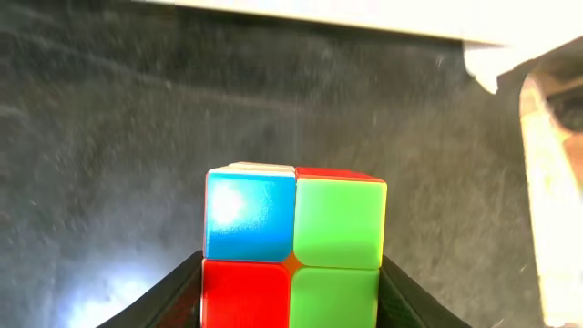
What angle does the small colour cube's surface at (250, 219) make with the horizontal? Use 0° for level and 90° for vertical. 11 degrees.
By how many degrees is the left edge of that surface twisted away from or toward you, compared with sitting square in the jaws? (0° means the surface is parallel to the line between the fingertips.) 1 degree toward.
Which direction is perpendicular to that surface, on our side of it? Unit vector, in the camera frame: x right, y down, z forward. x=0.02, y=-0.04, z=-1.00
